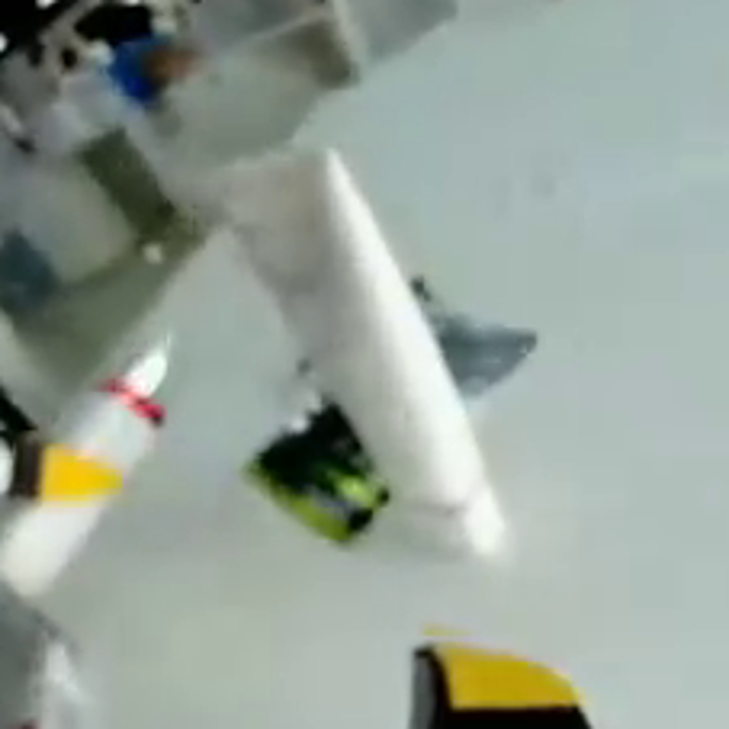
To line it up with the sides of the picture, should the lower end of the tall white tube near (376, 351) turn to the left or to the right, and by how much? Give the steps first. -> Ends: lower (475, 562); upper (256, 151)
Result: turn it to the left by 28 degrees
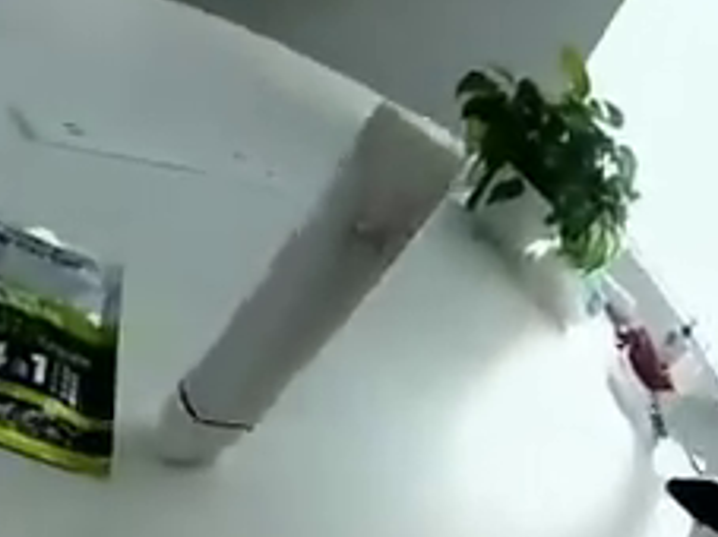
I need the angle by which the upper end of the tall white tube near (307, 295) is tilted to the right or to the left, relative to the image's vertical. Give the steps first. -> Ends: upper (433, 123); lower (168, 460)
Result: to the right by 38 degrees
